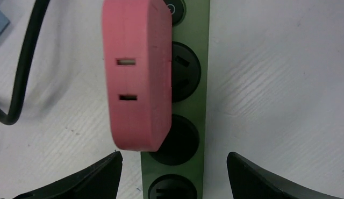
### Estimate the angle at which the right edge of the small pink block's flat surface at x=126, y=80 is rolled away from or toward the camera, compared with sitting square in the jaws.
1° toward

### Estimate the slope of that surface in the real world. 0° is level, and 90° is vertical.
3°

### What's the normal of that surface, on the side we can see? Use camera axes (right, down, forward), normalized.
[-0.04, 0.14, -0.99]

